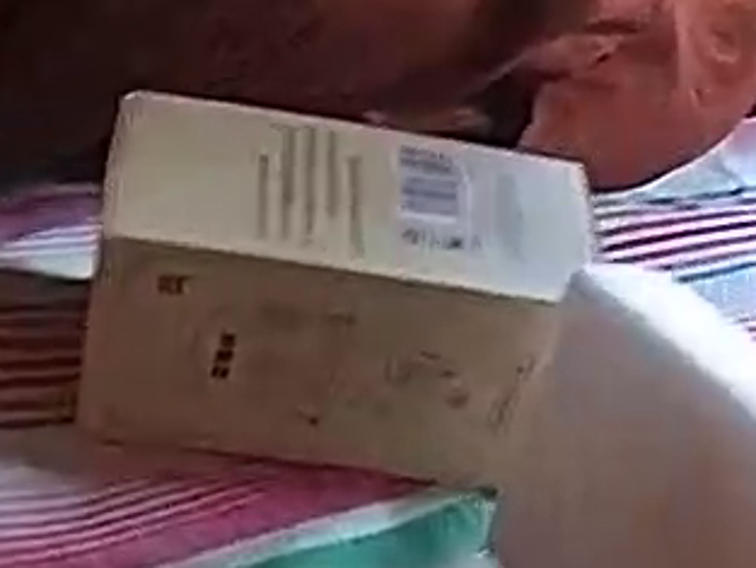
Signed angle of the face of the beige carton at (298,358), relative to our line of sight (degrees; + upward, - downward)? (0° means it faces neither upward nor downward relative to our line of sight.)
-40
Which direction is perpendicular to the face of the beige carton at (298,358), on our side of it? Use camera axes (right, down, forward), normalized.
x=0.04, y=0.61, z=-0.80
